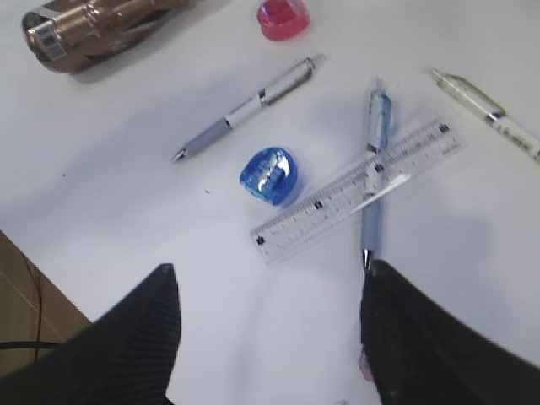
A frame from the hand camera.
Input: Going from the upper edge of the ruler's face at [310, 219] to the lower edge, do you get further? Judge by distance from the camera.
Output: Nope.
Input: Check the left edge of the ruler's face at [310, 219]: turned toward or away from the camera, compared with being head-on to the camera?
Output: Away from the camera.
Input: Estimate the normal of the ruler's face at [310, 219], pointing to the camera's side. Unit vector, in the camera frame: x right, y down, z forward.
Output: x=-0.29, y=-0.27, z=-0.92
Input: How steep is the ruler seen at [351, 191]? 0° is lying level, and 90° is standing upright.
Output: 0°.
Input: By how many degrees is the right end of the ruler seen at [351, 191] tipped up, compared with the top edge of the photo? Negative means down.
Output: 33
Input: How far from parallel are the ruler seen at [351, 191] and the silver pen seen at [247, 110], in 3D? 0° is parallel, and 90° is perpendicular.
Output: 3°.
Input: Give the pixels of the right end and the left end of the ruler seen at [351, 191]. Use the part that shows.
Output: [452, 127] and [259, 250]
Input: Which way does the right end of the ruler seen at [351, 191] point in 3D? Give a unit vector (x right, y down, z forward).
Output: x=0.84, y=-0.54, z=-0.04
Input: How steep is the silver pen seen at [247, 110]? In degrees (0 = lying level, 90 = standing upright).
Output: 2°.
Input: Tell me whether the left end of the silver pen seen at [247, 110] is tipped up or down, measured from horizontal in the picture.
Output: Down.
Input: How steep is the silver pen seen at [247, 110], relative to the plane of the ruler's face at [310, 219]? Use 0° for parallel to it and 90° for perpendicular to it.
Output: 4°.
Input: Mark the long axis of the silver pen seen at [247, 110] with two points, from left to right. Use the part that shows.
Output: [171, 161] and [324, 57]
